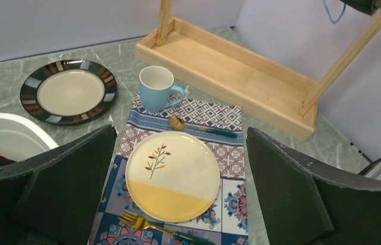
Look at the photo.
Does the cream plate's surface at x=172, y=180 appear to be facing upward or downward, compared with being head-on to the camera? up
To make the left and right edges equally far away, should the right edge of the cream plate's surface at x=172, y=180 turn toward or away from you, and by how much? turn it 8 deg toward me
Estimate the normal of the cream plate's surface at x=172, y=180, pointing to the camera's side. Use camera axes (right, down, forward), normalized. (0.20, -0.57, -0.80)
